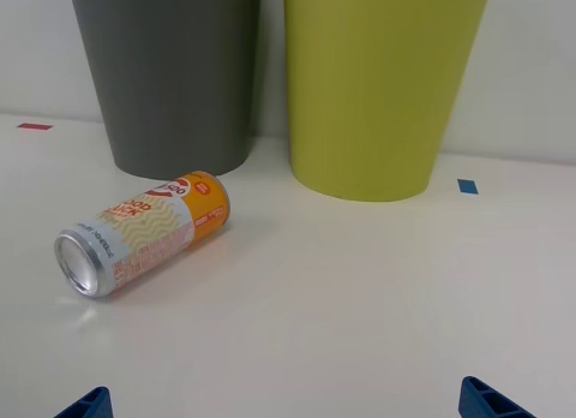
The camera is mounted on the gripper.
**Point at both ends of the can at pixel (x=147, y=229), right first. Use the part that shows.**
(x=224, y=188) and (x=65, y=275)

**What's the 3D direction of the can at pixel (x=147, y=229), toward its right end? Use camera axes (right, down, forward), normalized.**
(0.54, -0.38, 0.75)

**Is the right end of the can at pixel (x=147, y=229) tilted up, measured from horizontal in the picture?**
yes

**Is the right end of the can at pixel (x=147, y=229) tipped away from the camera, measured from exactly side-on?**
yes

